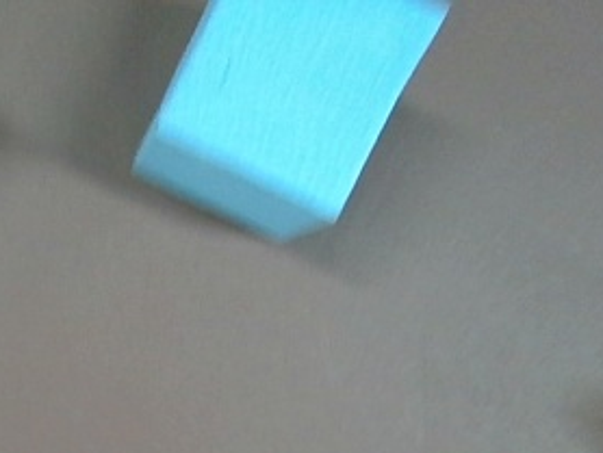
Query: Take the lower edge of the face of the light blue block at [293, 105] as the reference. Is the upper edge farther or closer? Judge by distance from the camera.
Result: farther
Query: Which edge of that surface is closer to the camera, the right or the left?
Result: left
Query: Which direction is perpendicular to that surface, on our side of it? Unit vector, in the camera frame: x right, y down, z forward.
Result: [0.26, -0.11, -0.96]
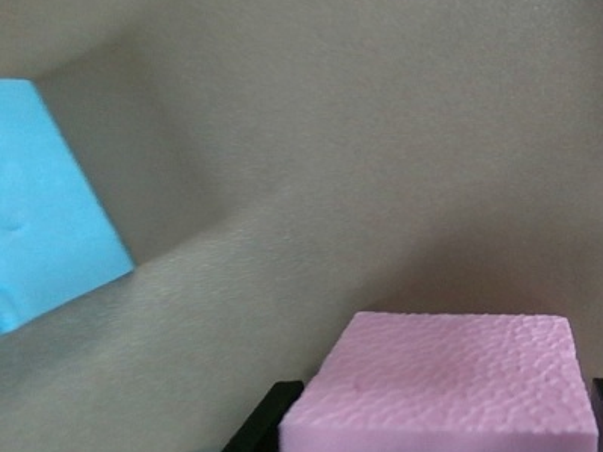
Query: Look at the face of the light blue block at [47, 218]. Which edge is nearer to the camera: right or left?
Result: left
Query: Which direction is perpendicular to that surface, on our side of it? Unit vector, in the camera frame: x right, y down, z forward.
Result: [0.82, -0.39, -0.42]
